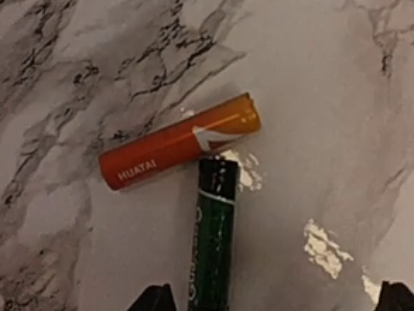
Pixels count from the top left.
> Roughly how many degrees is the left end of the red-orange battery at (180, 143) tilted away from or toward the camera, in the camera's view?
8° away from the camera
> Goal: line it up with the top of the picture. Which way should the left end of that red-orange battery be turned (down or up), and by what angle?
Turn it 23° up
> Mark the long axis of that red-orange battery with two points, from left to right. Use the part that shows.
(103, 175) and (256, 110)
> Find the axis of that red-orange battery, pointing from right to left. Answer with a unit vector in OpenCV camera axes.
x=-0.92, y=0.39, z=0.09
